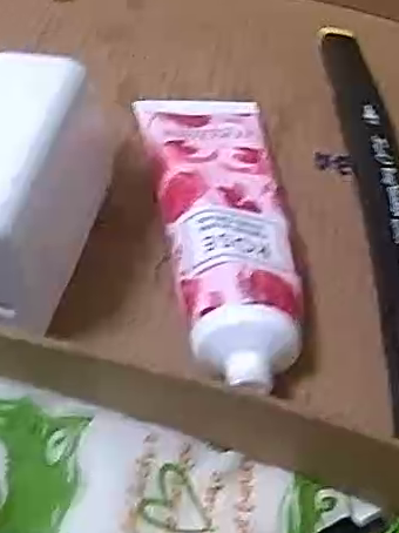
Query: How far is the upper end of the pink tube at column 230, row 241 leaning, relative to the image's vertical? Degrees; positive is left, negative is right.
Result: 10
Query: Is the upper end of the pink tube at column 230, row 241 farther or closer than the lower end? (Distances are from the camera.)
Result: Farther.
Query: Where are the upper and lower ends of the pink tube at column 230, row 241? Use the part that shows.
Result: column 198, row 91 and column 249, row 393
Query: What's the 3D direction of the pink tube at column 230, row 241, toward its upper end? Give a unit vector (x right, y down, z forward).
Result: x=-0.05, y=-0.69, z=0.72
